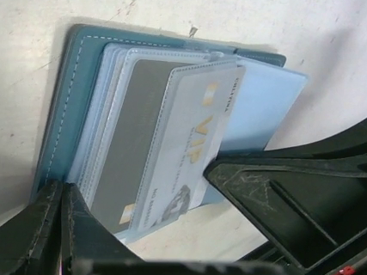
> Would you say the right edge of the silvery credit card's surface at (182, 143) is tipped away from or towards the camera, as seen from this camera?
Away
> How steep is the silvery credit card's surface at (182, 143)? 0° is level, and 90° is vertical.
1 deg
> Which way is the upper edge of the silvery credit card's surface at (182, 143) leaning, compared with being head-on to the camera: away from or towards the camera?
Towards
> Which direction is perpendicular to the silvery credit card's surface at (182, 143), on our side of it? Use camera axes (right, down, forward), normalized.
[0.74, 0.45, -0.49]
